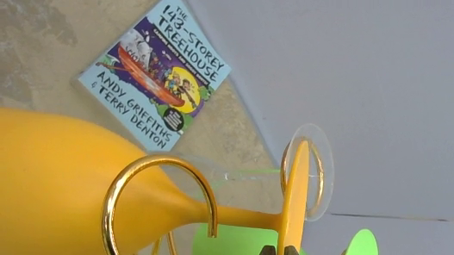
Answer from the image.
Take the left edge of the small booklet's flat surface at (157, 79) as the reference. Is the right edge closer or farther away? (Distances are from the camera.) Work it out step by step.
Normal (right, down, forward): (0.69, -0.14, -0.71)
Result: Farther away.

